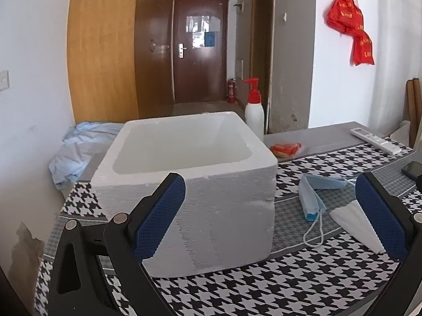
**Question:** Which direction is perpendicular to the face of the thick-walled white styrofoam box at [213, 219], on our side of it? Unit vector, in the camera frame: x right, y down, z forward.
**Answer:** [0.15, 0.48, -0.87]

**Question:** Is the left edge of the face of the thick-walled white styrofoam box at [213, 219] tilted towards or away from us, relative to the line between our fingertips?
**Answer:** towards

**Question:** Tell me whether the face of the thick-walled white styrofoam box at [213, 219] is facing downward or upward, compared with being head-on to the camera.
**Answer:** down

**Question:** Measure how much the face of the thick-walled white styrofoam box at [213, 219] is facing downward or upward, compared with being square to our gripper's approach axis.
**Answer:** down by 3°

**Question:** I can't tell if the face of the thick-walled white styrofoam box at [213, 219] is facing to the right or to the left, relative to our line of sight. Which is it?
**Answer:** right

